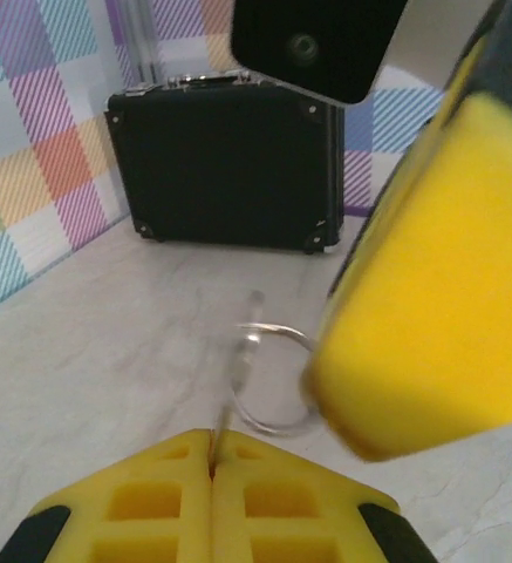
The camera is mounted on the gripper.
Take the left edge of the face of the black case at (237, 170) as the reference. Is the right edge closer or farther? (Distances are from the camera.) closer
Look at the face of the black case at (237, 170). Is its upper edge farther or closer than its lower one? closer
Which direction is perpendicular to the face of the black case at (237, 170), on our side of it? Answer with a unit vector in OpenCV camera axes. [-0.31, 0.58, -0.76]
